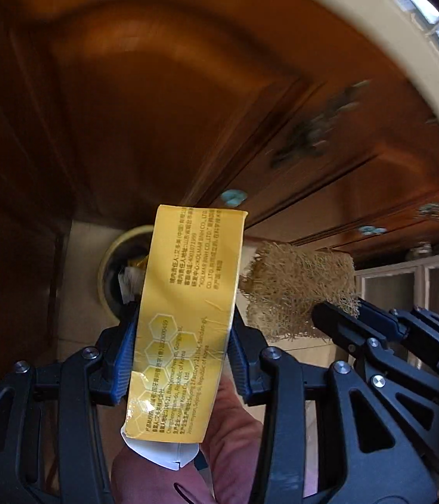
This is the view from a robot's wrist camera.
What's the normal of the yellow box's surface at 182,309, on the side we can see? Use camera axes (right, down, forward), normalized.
[0.10, -0.15, -0.98]

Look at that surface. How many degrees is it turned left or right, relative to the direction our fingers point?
left by 4 degrees

